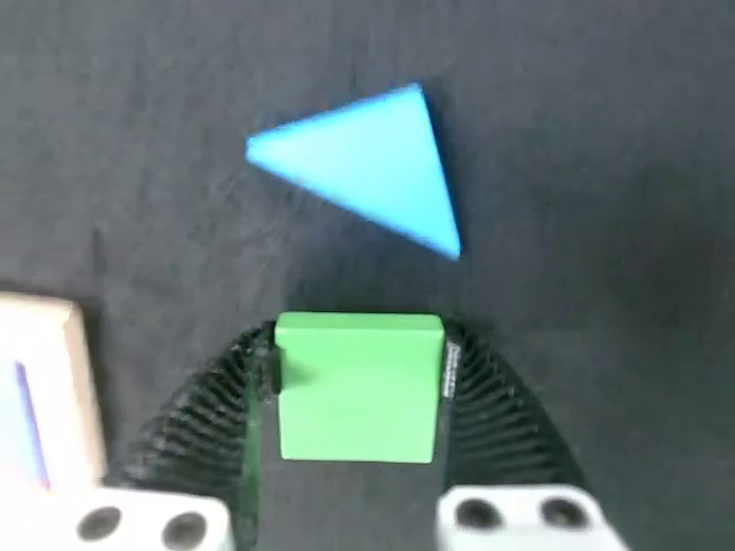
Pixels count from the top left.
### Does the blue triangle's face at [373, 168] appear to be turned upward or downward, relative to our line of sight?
Downward.

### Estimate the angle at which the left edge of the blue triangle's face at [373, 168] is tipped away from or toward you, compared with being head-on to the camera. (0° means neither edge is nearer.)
2° toward me.

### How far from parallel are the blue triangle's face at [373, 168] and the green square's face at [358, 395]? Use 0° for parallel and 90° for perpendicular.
3°.

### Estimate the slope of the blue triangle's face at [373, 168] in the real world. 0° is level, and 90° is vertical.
2°.

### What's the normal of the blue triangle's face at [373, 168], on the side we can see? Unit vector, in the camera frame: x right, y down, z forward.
(0.03, 0.47, -0.88)

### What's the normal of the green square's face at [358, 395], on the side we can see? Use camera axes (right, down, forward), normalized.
(-0.02, 0.46, -0.89)

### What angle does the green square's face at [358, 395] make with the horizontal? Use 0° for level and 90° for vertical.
1°.

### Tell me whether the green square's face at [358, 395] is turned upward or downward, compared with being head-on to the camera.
Downward.

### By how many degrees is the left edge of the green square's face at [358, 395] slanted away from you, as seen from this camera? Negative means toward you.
3

